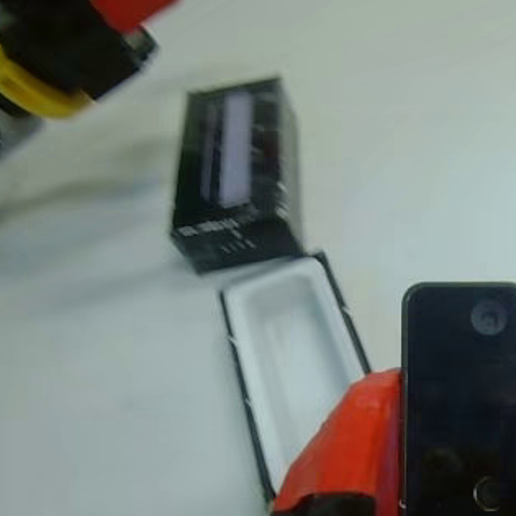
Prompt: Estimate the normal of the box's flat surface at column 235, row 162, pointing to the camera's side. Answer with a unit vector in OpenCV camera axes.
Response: x=-0.38, y=-0.67, z=-0.63

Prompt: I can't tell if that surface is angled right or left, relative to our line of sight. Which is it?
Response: Left

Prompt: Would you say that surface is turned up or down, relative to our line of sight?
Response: Up

